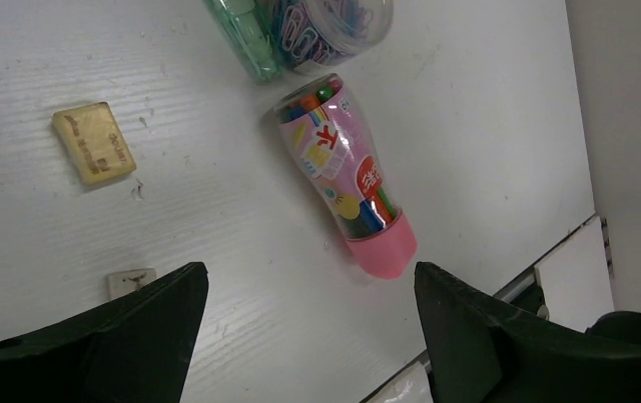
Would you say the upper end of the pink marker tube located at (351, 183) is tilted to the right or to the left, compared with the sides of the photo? Left
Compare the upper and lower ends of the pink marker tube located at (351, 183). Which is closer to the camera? Upper
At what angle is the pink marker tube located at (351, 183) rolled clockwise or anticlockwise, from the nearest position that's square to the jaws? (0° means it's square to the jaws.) Anticlockwise by 29 deg
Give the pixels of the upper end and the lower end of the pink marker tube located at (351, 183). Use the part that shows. (302, 88) and (398, 276)
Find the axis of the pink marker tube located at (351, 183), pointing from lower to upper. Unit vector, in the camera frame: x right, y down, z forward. x=-0.46, y=-0.83, z=-0.33
